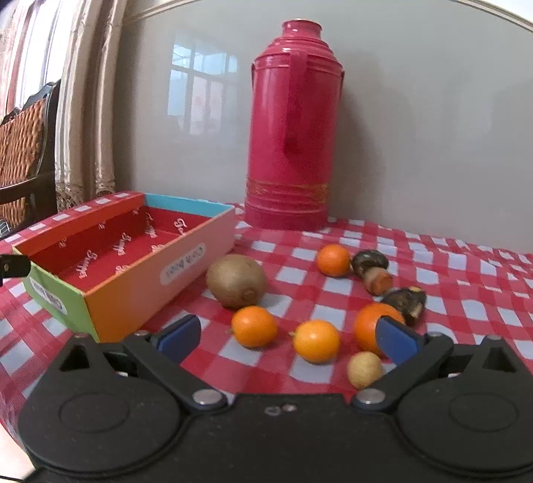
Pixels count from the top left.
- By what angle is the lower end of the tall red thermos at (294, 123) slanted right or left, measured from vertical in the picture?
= 4° left
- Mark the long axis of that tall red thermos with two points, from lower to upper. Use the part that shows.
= (287, 230) and (301, 19)
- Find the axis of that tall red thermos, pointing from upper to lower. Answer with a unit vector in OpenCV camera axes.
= (-0.03, 0.91, 0.41)
